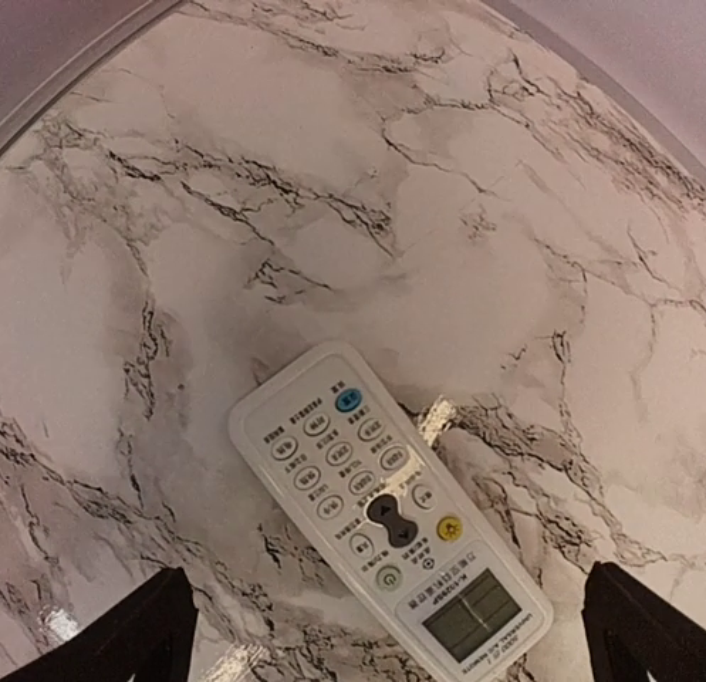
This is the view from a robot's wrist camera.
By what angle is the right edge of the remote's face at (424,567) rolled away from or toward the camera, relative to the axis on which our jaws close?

Away by 11 degrees

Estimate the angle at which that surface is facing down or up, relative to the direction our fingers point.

Up by 34 degrees

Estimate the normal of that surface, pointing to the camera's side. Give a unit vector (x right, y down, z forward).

x=0.11, y=-0.20, z=-0.97

